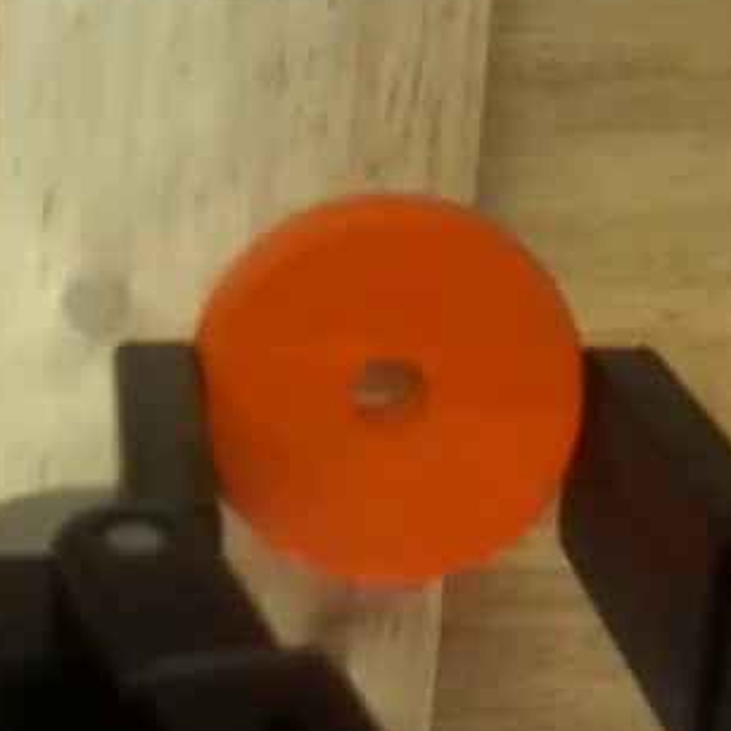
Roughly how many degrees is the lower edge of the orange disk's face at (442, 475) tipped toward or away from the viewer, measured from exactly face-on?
away from the viewer by 16°
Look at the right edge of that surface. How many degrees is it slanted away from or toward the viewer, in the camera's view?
away from the viewer by 11°
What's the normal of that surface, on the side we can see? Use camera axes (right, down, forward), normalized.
(0.14, 0.21, -0.97)
